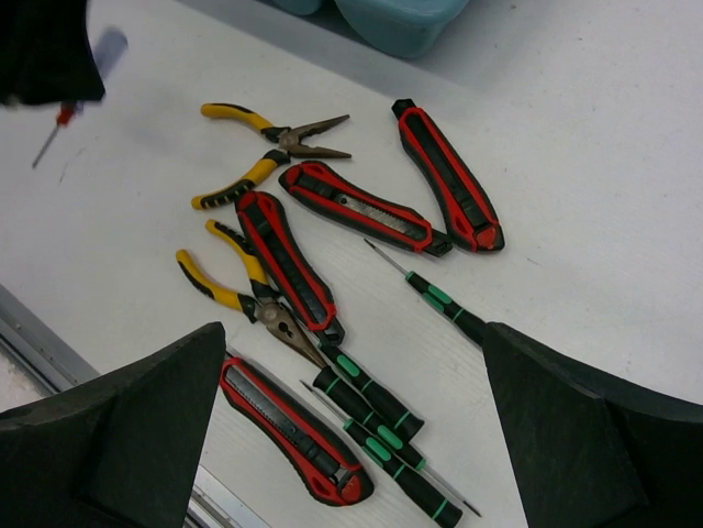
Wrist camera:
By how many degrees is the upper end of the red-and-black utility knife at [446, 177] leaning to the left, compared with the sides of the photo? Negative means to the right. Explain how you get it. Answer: Ends: upper [398, 99]; lower [493, 253]
Result: 32
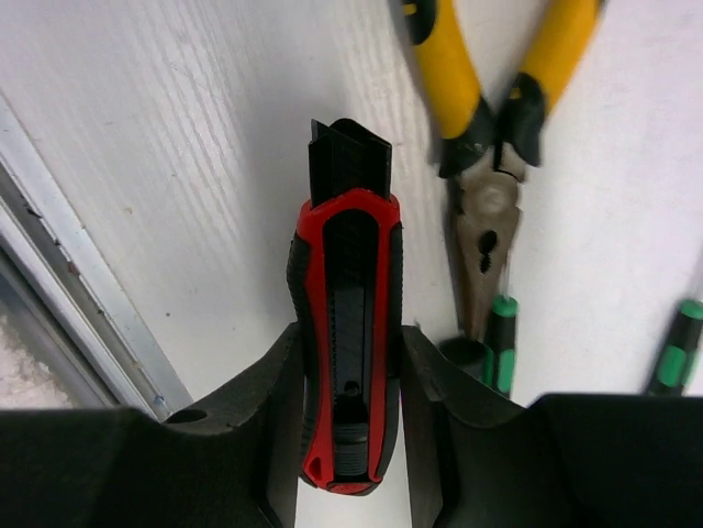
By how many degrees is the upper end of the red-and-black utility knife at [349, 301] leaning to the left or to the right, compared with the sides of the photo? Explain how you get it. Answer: Ends: upper [347, 119]; lower [352, 494]
Result: 1 degree to the left
